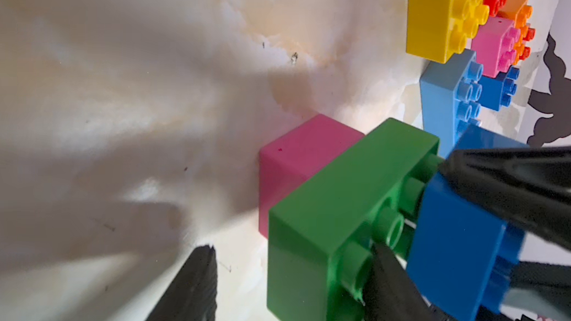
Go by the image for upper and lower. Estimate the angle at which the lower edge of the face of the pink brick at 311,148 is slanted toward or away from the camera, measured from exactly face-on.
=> 56° toward
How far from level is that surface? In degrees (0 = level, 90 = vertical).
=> 89°
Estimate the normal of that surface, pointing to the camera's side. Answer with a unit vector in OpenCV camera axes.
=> x=0.02, y=-0.81, z=-0.59
